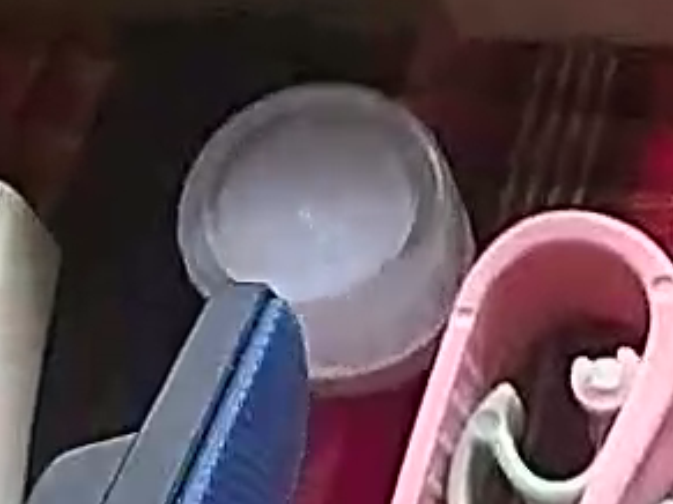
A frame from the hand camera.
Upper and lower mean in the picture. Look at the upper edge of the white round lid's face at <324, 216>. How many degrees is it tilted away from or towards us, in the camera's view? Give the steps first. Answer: Normal (right, down, forward): x=-0.25, y=-0.40, z=-0.88
Result: away by 26 deg
